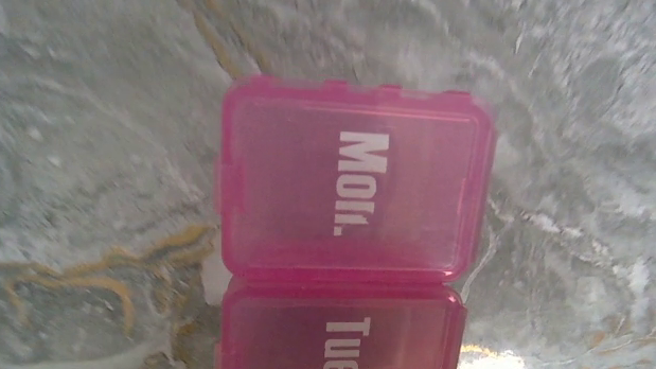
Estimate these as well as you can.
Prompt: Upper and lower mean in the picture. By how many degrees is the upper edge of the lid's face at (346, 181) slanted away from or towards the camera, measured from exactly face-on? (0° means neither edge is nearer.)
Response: Towards by 7 degrees.

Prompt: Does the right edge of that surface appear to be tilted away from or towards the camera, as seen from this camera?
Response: Away.

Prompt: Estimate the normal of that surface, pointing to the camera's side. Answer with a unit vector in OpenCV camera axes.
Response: [0.14, 0.12, -0.98]

